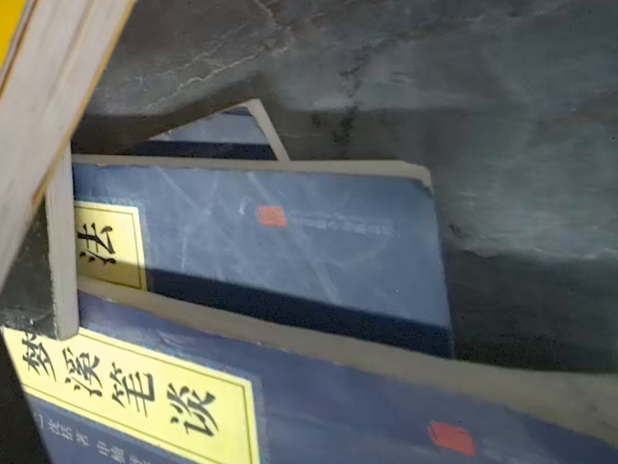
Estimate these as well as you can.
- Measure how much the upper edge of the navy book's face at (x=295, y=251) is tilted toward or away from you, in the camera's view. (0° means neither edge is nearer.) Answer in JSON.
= {"direction": "toward", "degrees": 17}
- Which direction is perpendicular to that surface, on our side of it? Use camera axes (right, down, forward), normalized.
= [-0.08, 0.27, -0.96]
